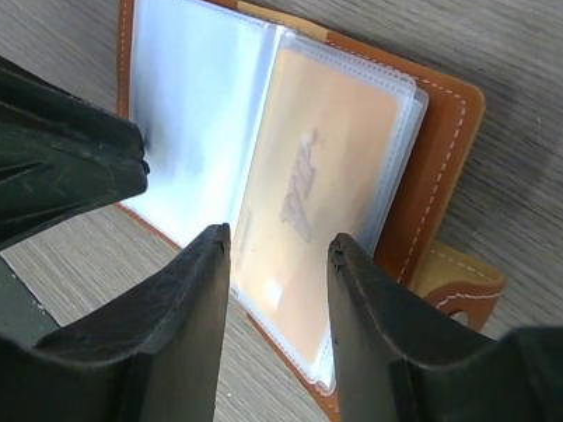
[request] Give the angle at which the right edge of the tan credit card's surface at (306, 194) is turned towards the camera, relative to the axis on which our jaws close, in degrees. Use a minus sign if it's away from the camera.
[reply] 52
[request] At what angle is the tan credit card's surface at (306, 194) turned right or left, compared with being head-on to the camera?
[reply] 49 deg left
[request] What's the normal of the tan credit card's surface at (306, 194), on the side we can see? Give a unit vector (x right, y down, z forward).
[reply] [-0.79, 0.06, -0.61]
